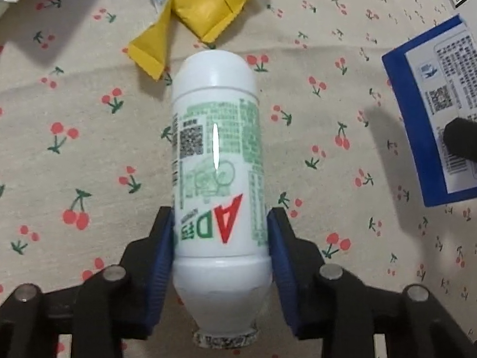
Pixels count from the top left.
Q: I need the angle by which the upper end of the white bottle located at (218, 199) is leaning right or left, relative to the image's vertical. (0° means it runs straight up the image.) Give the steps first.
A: Ends: upper (214, 50); lower (223, 348)
Result: 2° left
